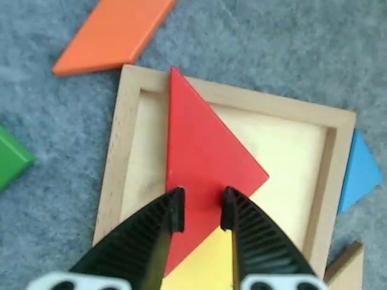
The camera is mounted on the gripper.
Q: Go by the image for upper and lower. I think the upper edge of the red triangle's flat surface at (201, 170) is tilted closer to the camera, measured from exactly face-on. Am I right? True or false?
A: True
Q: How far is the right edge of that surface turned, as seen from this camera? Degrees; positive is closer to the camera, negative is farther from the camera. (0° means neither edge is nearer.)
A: -15
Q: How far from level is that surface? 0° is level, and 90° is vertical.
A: 6 degrees
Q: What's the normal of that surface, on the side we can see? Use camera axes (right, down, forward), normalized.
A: (0.23, 0.10, -0.97)
